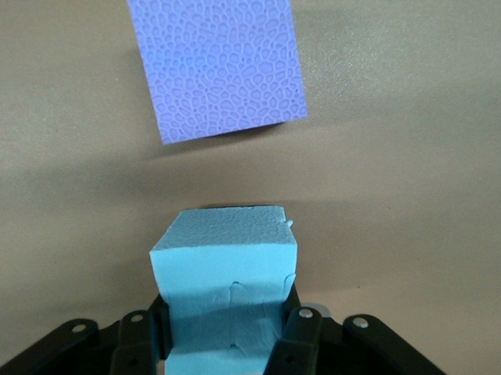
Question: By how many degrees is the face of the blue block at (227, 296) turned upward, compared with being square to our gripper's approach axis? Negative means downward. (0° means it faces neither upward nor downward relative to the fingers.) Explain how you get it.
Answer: Normal (right, down, forward): x=0.02, y=0.24, z=-0.97
Fingers: x=0.00, y=-0.11, z=0.99
Result: -7

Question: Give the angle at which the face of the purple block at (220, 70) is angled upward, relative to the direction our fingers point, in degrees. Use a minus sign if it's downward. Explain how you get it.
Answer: Normal (right, down, forward): x=0.02, y=0.20, z=-0.98
Fingers: x=0.00, y=-0.11, z=0.99
Result: -5

